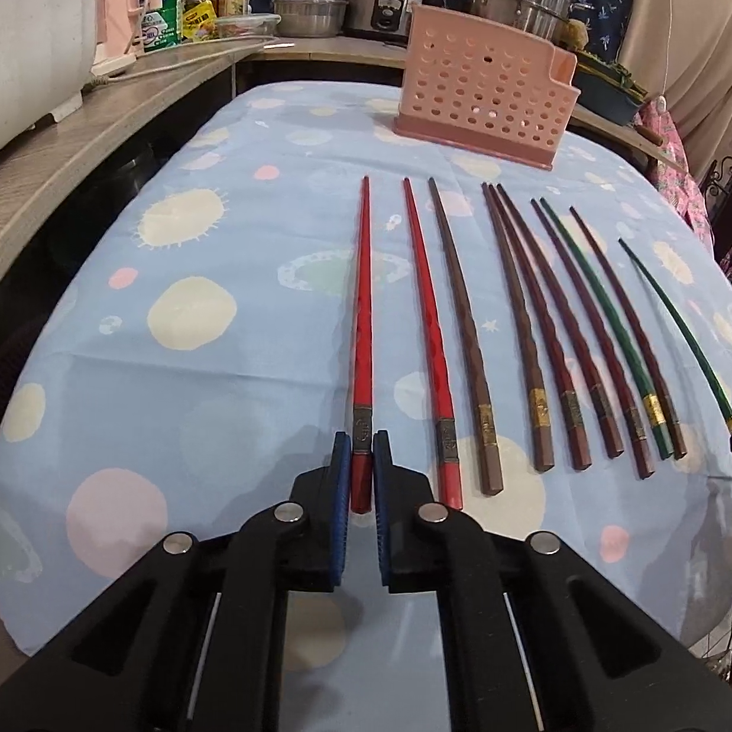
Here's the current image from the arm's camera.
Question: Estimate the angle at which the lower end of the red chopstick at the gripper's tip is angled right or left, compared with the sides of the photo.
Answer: 1° left

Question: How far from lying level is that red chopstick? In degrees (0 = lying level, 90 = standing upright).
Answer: 4°

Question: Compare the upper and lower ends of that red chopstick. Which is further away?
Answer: the upper end

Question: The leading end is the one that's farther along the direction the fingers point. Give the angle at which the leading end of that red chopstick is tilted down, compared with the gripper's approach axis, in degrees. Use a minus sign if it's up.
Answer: -35

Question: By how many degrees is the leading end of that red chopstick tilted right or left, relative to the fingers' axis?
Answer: 1° right

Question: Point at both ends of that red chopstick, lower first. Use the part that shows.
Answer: (361, 513) and (365, 176)

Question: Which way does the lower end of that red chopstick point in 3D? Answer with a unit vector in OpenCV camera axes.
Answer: (-0.01, 0.81, -0.59)

